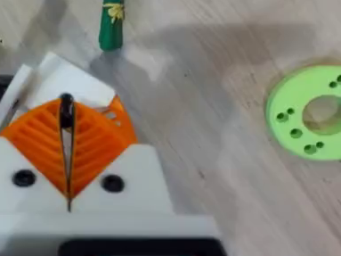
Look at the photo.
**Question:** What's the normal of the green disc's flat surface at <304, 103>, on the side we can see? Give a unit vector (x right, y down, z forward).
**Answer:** (-0.01, 0.25, -0.97)

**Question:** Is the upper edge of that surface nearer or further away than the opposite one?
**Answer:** Nearer.

